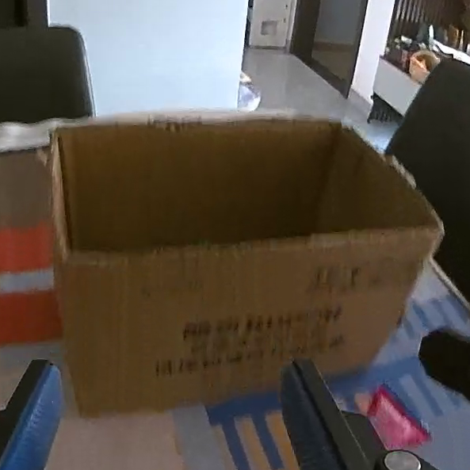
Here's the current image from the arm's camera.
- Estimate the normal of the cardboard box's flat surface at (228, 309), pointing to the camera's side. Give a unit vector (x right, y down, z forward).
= (0.27, 0.64, -0.72)
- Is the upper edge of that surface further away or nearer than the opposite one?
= Nearer
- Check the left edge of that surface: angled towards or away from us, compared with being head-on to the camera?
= Towards
